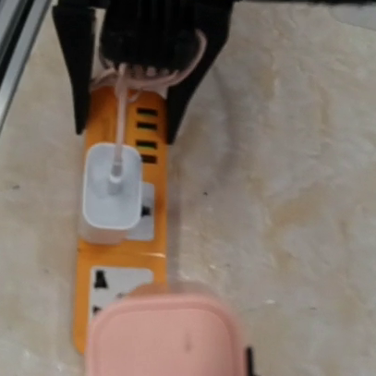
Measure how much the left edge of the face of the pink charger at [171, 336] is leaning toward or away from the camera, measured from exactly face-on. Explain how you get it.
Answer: Normal (right, down, forward): x=0.00, y=-0.25, z=-0.97
Result: away by 2 degrees
